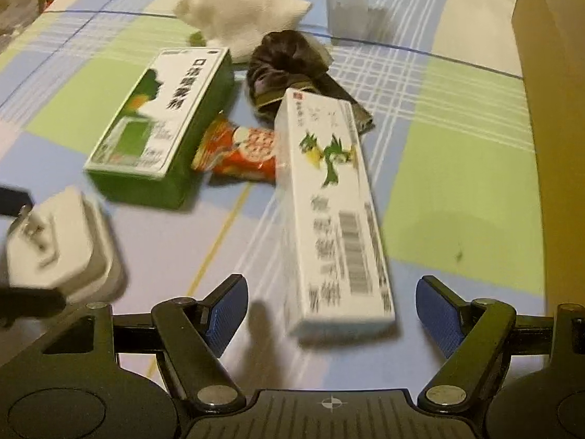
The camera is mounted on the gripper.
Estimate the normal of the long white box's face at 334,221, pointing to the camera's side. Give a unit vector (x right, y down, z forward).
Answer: (0.27, -0.52, -0.81)
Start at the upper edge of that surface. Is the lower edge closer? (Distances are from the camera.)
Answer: yes
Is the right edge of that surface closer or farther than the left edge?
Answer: farther
